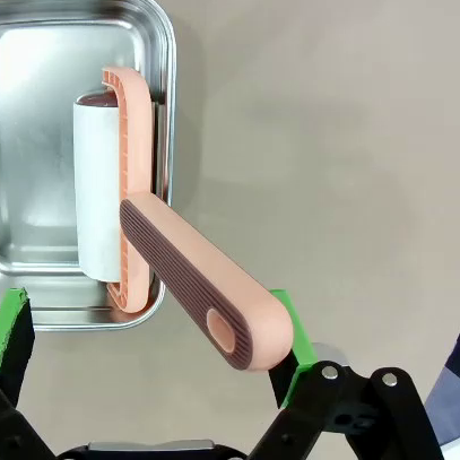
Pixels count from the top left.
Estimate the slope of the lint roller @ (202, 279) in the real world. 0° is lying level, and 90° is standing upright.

75 degrees

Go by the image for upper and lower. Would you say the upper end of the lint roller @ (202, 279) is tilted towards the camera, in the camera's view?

No

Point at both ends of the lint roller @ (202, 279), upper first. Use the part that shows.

(126, 197) and (280, 361)

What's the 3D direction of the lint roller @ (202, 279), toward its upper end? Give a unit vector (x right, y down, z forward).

(-0.50, -0.38, 0.78)

